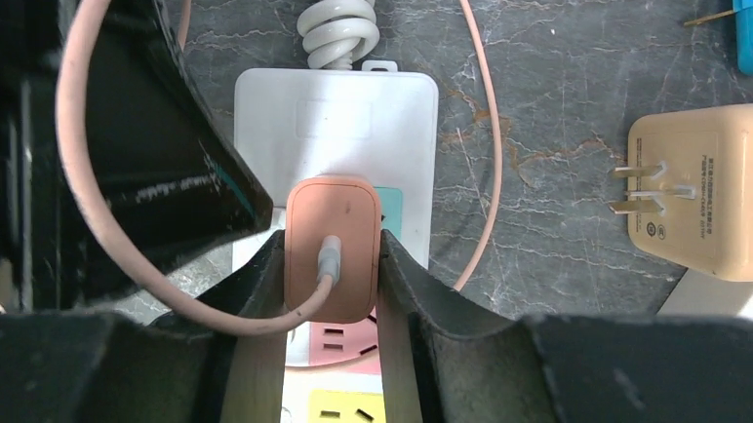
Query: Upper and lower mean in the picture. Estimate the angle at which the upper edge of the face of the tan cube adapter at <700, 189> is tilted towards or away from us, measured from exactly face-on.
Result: towards by 3°
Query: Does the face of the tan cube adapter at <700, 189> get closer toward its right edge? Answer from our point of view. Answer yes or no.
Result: yes
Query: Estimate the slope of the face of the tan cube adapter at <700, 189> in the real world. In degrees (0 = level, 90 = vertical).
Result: 89°
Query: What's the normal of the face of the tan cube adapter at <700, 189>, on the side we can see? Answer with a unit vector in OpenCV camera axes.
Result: [-1.00, 0.04, -0.03]
